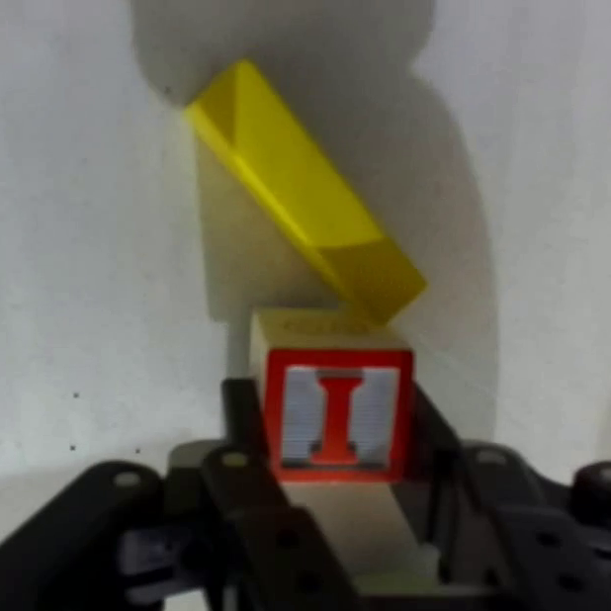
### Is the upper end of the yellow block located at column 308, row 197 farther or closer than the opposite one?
closer

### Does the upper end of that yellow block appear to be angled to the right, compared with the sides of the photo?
no

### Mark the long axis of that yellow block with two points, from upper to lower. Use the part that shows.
column 216, row 78 and column 398, row 312

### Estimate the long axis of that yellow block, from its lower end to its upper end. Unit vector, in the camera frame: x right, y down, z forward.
(-0.59, -0.71, -0.38)

